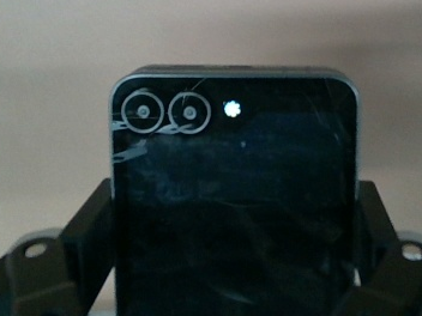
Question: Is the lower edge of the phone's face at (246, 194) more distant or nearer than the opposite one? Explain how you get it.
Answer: Normal (right, down, forward): x=-0.11, y=0.28, z=-0.95
Result: more distant

